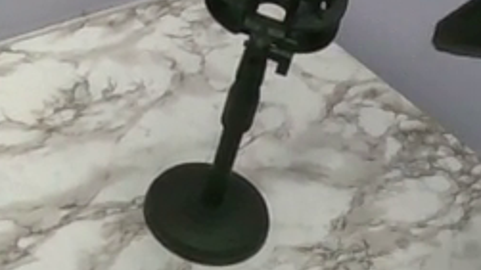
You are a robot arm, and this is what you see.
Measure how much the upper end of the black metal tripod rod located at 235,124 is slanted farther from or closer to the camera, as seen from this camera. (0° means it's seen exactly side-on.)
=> 41° closer
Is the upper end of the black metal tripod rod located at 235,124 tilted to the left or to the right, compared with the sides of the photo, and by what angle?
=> 17° right
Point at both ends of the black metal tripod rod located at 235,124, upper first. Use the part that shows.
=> 261,40 and 210,206
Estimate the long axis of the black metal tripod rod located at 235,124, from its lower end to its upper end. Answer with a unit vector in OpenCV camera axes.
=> [0.23, -0.71, -0.66]
